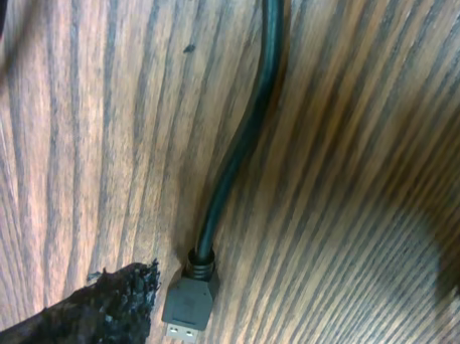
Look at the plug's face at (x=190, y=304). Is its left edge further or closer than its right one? Further.
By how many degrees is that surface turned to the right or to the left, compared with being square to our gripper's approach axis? 1° to the right.
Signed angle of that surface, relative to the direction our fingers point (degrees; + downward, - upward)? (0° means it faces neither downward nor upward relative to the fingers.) 1
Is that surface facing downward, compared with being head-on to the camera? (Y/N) Y
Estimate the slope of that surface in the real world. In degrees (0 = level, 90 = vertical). 11°.
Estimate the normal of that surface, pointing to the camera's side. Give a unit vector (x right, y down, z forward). x=-0.22, y=0.45, z=-0.86
